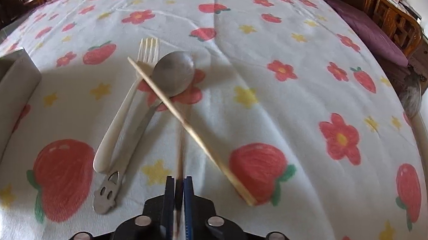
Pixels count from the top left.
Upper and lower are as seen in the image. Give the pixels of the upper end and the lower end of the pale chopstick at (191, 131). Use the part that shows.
(127, 57) and (253, 205)
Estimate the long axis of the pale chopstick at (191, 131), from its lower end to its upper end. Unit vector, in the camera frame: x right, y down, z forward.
(-0.64, -0.68, 0.35)
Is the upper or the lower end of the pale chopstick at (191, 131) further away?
Upper.
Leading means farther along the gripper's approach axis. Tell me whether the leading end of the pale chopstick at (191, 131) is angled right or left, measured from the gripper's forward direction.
Left.
